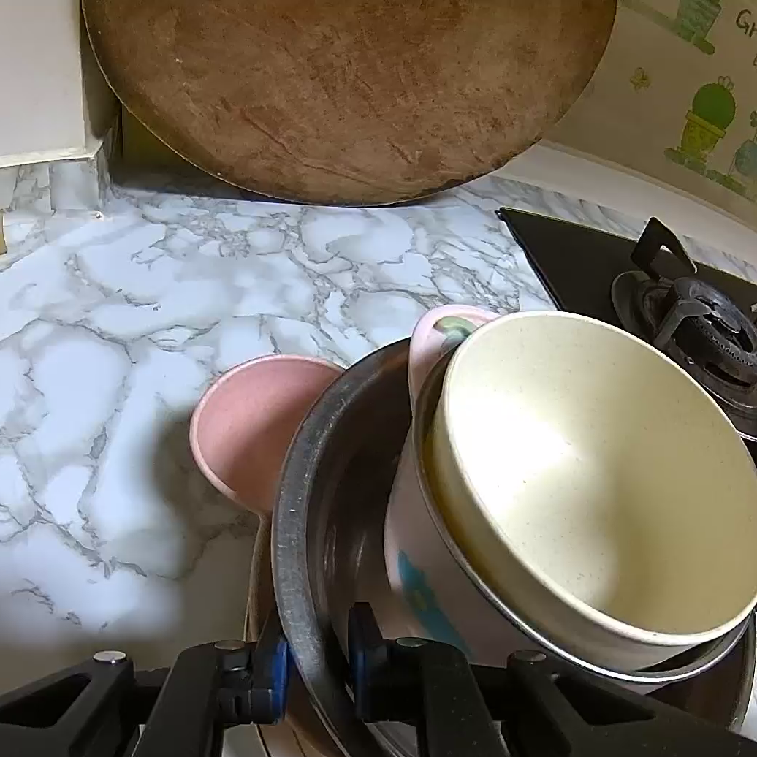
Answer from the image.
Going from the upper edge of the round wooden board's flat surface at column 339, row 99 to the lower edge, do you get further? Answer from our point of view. yes
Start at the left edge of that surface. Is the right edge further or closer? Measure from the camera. further
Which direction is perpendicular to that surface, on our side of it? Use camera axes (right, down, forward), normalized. [0.24, 0.76, -0.61]
